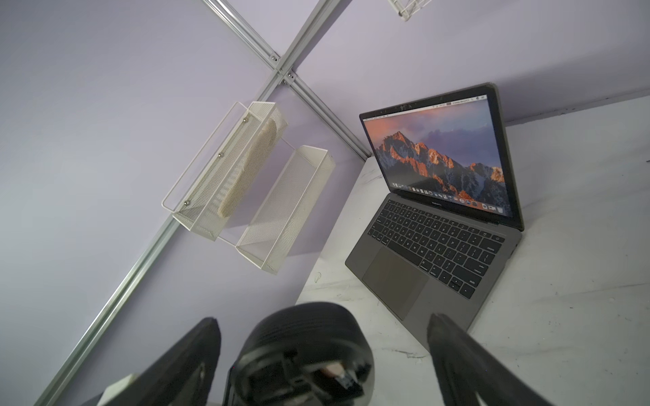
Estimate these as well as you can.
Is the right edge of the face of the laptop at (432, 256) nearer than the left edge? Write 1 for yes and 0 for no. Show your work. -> Normal (right, down, forward): [-0.74, -0.53, -0.42]
Result: 1
